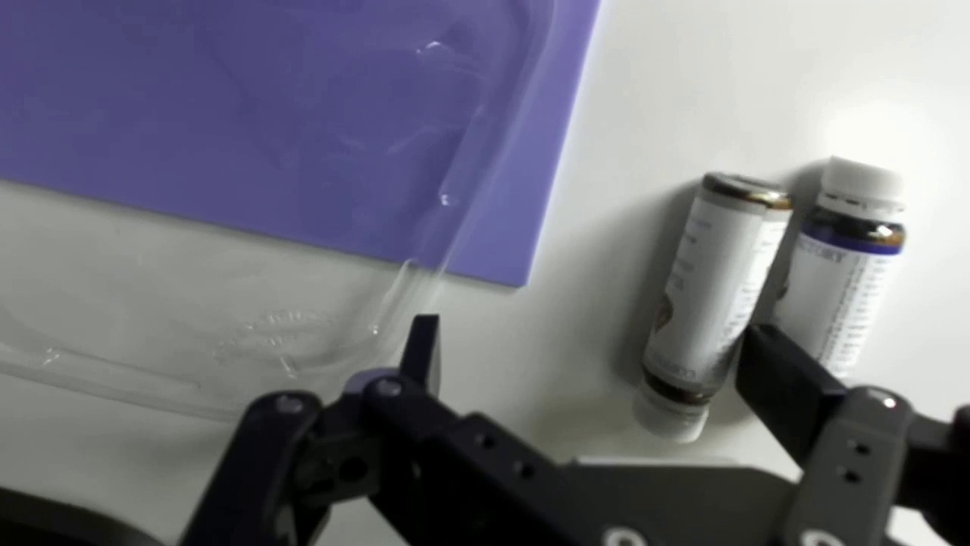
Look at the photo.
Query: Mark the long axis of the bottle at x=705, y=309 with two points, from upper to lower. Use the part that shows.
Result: x=749, y=177 and x=662, y=437
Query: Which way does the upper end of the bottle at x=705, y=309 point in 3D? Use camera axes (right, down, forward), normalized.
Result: (0.15, -0.92, -0.36)
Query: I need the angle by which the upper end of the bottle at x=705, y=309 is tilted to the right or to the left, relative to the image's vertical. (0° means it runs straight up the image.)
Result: Right by 18°.
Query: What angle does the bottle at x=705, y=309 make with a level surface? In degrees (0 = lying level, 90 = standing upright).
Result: 1°.
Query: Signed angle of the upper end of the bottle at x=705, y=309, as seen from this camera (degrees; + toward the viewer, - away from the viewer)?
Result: 21
